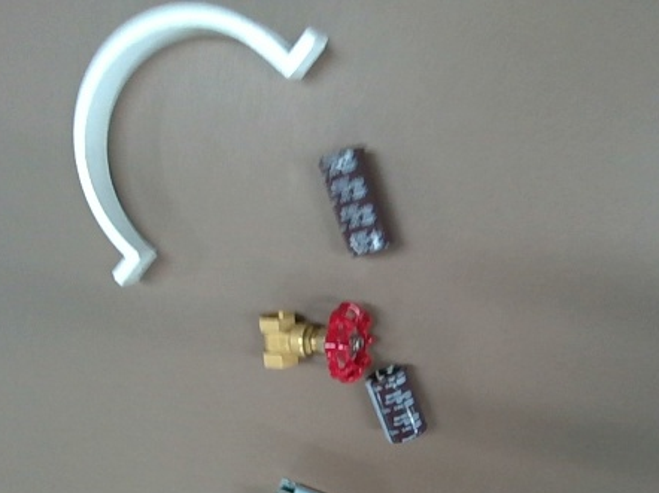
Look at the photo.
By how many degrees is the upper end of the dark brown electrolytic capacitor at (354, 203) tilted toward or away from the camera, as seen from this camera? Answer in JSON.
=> {"direction": "none", "degrees": 0}
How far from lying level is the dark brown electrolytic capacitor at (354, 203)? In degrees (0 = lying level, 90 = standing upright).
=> 0 degrees
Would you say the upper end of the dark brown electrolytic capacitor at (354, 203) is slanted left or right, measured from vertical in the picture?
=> left
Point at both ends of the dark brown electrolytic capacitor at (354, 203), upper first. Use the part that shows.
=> (339, 149) and (368, 254)
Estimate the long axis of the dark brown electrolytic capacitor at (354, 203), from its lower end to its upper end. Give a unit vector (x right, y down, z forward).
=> [-0.27, -0.96, -0.06]
